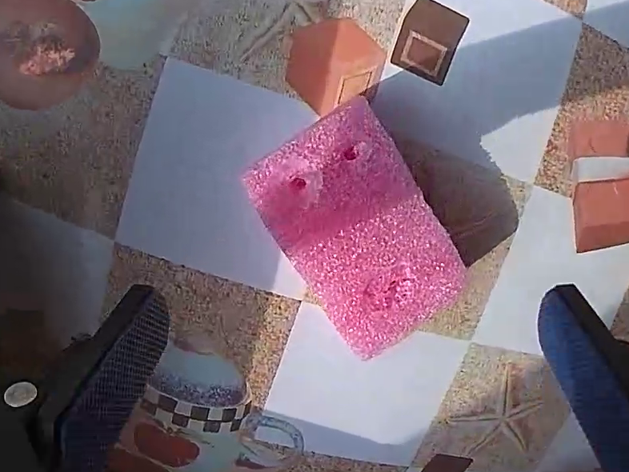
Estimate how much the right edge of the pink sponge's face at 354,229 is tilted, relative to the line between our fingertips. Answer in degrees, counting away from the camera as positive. 7
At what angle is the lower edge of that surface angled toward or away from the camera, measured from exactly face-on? Away by 13 degrees.
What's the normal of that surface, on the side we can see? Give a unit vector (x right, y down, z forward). [0.07, 0.24, -0.97]
